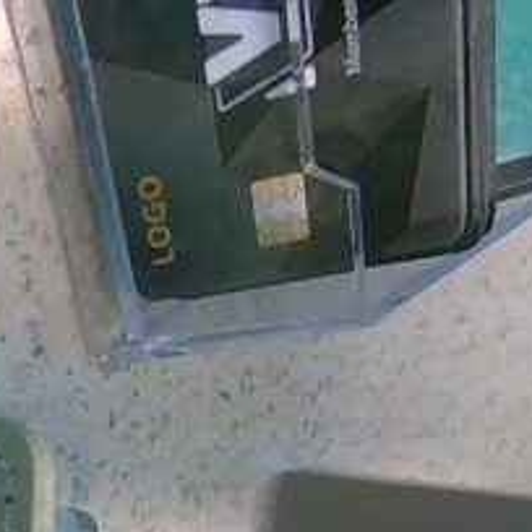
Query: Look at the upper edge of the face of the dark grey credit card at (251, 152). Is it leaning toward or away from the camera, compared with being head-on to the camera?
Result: toward
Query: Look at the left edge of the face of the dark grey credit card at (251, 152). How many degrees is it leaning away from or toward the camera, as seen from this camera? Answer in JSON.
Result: {"direction": "away", "degrees": 5}
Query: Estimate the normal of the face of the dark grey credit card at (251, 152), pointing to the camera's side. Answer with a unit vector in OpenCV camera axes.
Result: x=-0.08, y=0.26, z=-0.96
